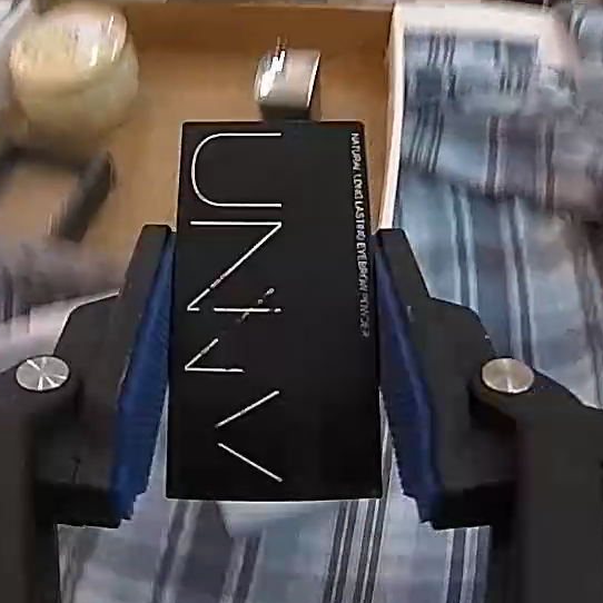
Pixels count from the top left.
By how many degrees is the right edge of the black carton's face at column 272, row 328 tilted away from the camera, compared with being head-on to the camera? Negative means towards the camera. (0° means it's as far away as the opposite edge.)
0

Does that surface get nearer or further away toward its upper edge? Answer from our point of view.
further away

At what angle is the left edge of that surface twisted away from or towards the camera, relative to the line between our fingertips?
1° away

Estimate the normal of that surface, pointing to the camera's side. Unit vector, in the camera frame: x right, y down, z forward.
x=0.04, y=-0.20, z=-0.98

